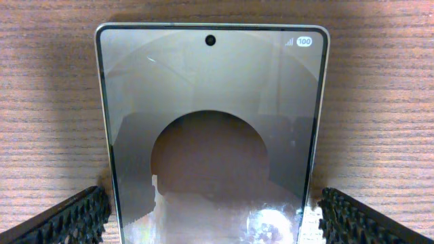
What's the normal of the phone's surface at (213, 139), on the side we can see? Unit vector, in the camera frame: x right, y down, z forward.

(0.01, 0.29, -0.96)

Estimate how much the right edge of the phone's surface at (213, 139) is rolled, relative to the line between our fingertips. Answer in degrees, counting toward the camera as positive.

-1

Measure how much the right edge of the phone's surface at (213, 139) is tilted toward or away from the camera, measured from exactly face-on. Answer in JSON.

{"direction": "none", "degrees": 0}

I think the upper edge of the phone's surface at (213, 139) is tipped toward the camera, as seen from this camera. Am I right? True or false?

true

